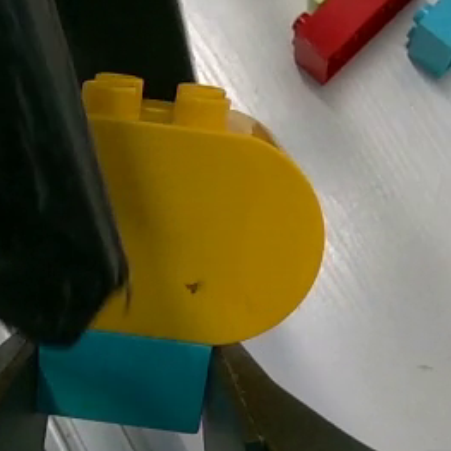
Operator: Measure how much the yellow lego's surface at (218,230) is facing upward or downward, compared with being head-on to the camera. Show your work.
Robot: Normal (right, down, forward): (0.05, 0.27, -0.96)
Result: 16 degrees downward
